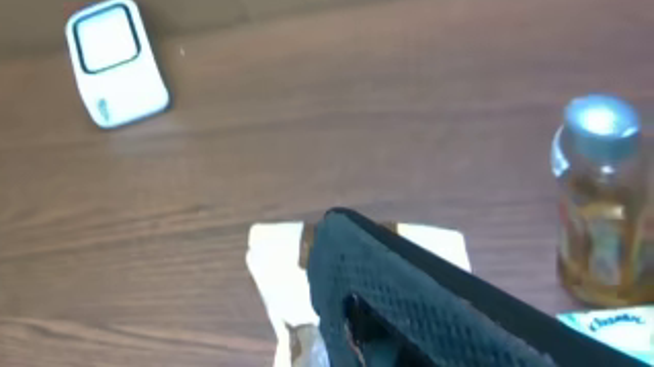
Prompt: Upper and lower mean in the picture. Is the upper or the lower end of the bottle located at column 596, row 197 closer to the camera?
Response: upper

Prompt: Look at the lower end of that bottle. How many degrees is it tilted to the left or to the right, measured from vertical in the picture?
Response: left by 4 degrees

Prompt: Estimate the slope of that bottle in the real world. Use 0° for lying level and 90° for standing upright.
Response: 81 degrees

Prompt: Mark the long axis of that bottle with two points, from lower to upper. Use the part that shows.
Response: column 589, row 304 and column 602, row 96

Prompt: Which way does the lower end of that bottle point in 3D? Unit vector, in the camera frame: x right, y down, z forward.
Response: x=0.07, y=0.68, z=0.73

